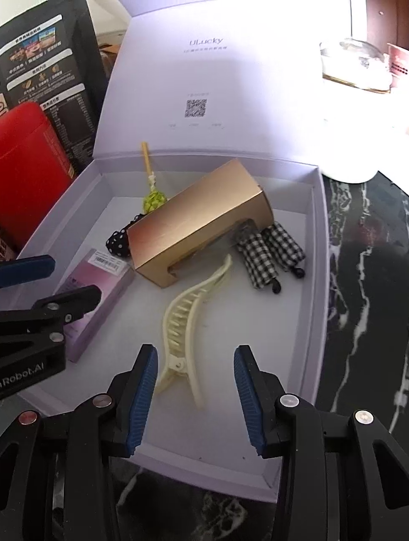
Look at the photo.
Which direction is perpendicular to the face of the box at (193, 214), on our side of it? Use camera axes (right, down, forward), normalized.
[-0.43, -0.38, -0.82]

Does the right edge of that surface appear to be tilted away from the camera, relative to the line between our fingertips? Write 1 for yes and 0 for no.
0

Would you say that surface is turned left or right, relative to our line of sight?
left

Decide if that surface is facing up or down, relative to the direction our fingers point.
up

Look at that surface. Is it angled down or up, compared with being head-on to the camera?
up

